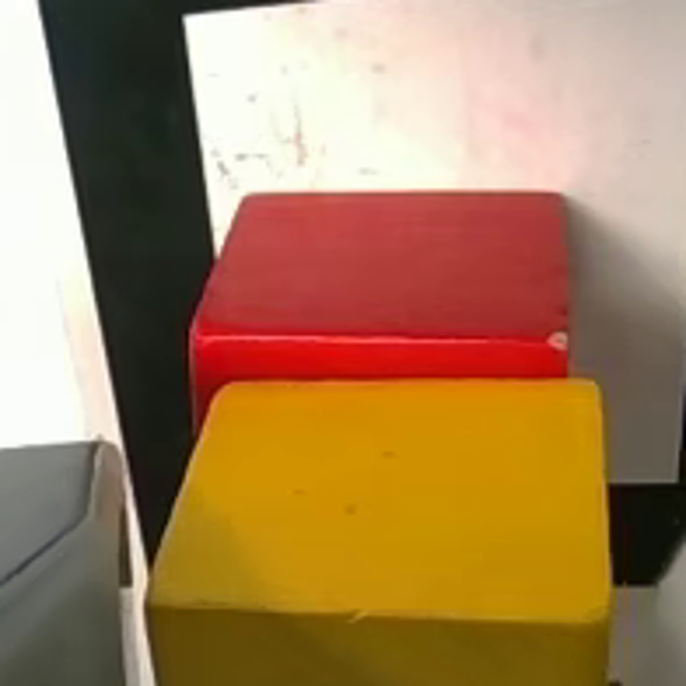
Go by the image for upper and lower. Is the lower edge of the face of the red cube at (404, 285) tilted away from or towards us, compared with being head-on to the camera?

towards

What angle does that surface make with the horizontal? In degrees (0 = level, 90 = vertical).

90°

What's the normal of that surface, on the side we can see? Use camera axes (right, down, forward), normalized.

x=-0.01, y=-0.89, z=-0.46

